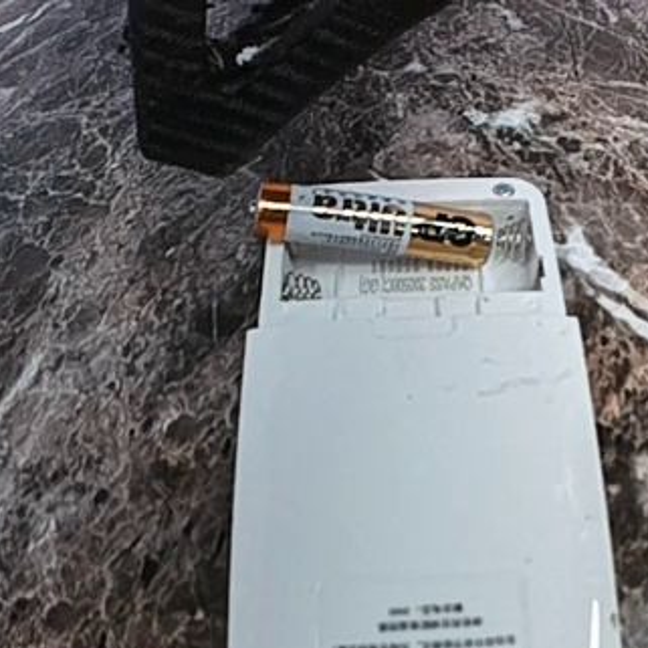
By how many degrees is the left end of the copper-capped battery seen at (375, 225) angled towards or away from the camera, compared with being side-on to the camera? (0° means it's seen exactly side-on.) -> 3° towards
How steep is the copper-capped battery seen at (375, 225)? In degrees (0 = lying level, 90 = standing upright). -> 11°
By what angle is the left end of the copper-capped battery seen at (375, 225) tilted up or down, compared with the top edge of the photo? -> 9° up
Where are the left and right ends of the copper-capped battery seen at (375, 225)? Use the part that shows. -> (256, 209) and (494, 246)
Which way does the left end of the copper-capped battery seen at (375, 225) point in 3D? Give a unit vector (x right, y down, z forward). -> x=-0.99, y=-0.14, z=0.01
